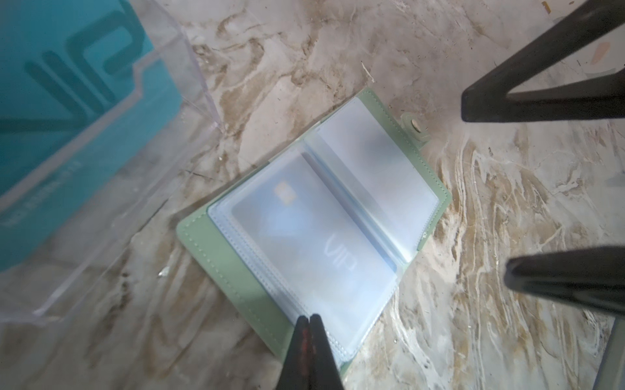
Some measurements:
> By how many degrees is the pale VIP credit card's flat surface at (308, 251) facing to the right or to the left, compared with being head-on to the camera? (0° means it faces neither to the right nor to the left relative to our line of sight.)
20 degrees to the right
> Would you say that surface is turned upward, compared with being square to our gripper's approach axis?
yes
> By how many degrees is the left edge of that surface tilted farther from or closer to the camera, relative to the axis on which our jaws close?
19 degrees closer to the camera
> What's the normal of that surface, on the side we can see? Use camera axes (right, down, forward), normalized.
[0.36, -0.27, -0.90]
